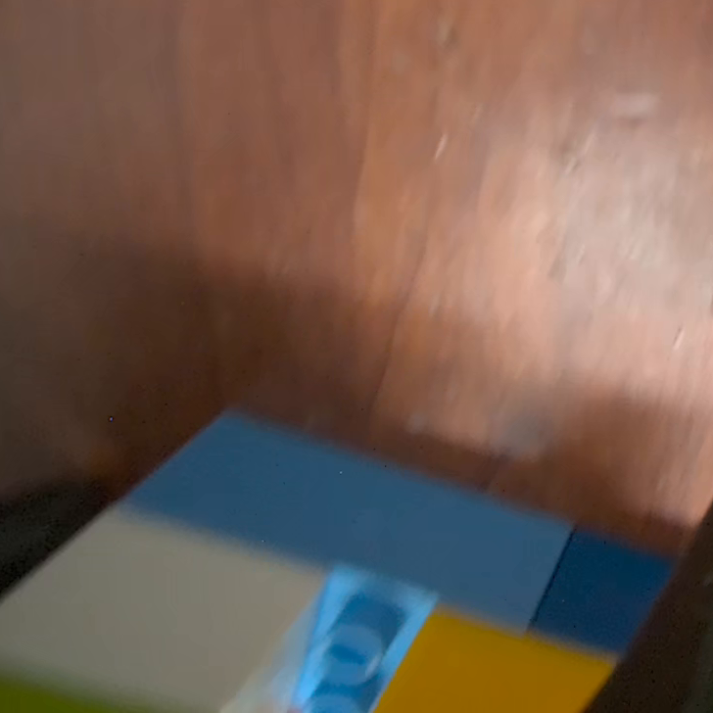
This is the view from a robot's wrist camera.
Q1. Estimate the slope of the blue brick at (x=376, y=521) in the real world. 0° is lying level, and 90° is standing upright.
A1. 1°

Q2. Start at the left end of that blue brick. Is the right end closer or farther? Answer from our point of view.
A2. Closer

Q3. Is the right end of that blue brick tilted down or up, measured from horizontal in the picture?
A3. Down

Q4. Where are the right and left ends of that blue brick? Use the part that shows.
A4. (x=550, y=580) and (x=167, y=450)

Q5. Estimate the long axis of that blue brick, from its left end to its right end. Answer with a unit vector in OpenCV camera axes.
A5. x=0.83, y=0.44, z=-0.33

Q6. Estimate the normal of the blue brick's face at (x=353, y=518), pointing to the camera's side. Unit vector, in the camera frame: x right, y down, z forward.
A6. x=0.10, y=-0.71, z=-0.69

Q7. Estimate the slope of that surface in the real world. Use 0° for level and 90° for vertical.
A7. 90°

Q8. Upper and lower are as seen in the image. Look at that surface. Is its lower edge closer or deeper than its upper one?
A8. Closer

